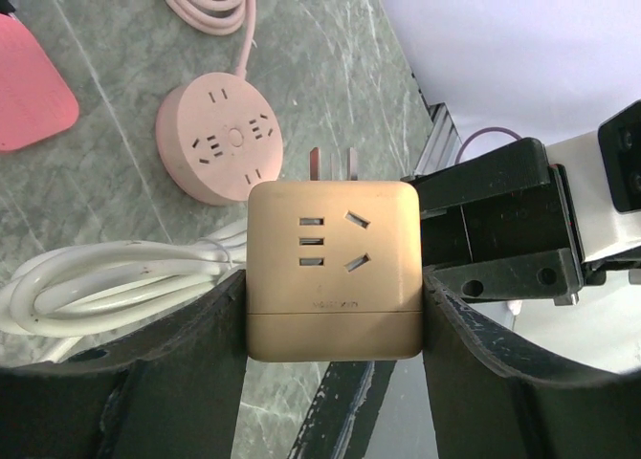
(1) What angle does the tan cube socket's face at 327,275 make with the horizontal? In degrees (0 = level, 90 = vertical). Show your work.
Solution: Normal (right, down, forward): (-0.01, 0.09, -1.00)
Up: (0.75, -0.07, -0.66)
Result: 50 degrees
